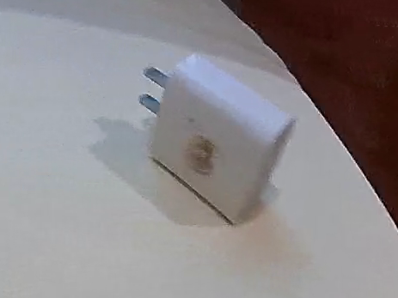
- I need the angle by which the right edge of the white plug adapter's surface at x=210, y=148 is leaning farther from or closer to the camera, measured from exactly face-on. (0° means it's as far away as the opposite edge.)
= Closer to the camera by 29°.
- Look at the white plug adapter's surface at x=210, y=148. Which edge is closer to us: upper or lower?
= The upper edge.
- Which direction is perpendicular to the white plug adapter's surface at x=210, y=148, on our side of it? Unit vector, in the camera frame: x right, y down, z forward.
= [-0.47, 0.40, -0.79]
